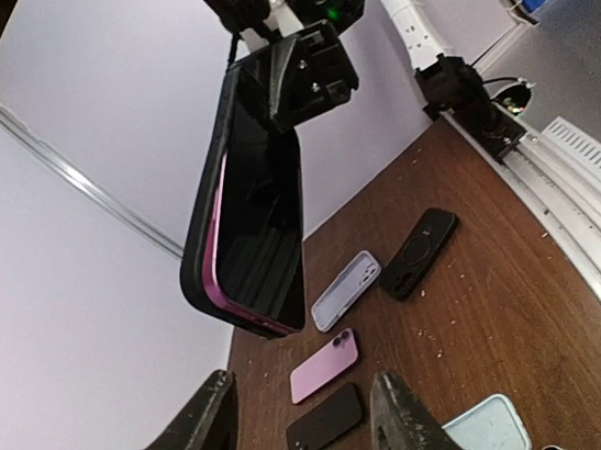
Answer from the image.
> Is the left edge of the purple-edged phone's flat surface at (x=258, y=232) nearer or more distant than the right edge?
Nearer.
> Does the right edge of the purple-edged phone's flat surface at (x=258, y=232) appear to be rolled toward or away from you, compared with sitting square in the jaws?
Away from me.
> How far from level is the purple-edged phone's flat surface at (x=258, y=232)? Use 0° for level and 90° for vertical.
71°.
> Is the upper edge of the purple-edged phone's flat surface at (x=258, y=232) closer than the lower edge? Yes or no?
No.
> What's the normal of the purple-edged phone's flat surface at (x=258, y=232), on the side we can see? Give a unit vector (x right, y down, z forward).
(0.86, -0.29, -0.43)
